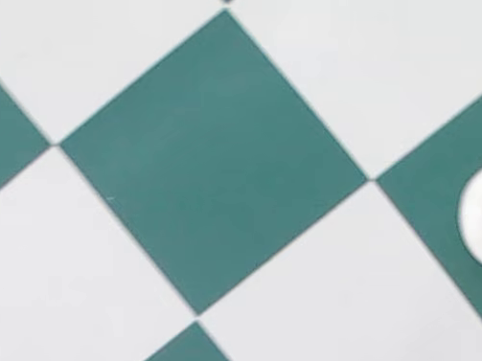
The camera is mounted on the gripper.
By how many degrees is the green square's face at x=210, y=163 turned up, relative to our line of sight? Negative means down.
0
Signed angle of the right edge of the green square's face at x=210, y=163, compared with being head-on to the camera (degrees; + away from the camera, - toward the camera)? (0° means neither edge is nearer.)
-3
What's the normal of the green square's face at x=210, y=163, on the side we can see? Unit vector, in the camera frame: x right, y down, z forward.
(-0.03, 0.02, -1.00)
